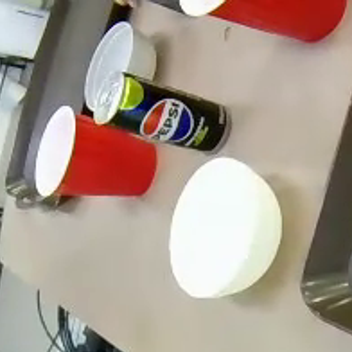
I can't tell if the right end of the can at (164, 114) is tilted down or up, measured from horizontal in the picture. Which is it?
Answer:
Down.
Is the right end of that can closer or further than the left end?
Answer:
Further.
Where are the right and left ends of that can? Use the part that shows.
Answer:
(227, 135) and (101, 96)
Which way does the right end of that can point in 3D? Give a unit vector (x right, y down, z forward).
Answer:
x=0.83, y=0.23, z=0.50
